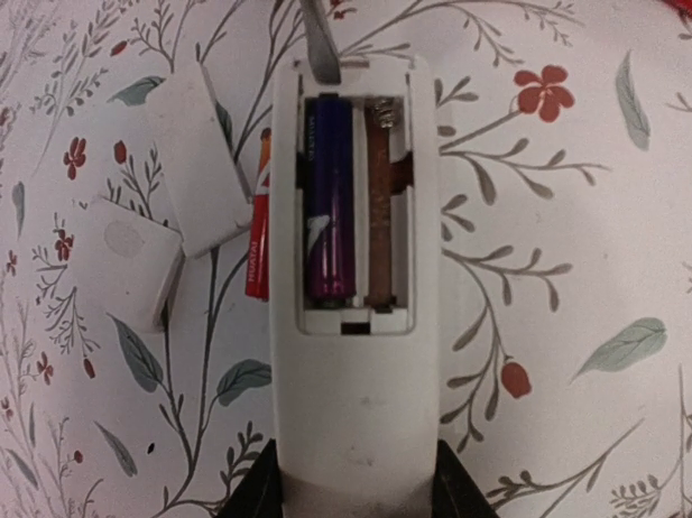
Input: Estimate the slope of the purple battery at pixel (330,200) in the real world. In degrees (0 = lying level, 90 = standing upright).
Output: 0 deg.
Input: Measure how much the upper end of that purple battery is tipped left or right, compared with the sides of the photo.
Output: 1 deg left.
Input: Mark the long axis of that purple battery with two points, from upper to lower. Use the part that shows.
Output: (329,95) and (332,305)
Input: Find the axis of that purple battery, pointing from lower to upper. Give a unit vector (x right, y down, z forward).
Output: [-0.02, -1.00, 0.02]
